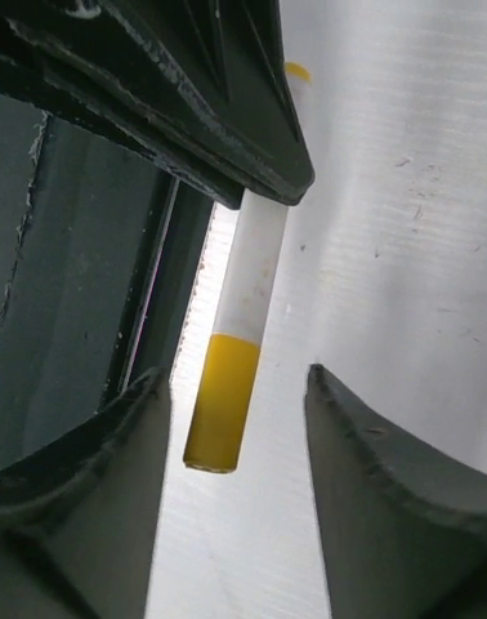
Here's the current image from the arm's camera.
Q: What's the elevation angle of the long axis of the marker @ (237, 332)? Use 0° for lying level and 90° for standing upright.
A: 27 deg
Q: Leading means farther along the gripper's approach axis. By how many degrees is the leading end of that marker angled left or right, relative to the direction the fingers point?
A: right by 13 deg
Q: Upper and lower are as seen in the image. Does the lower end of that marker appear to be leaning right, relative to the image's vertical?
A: no
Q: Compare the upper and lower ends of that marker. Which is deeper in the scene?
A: upper
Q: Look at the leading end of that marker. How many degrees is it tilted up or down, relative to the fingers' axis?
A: up by 18 deg
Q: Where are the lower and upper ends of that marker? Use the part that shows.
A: (205, 470) and (268, 195)
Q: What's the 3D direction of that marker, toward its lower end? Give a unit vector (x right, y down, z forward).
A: x=-0.21, y=0.91, z=-0.36
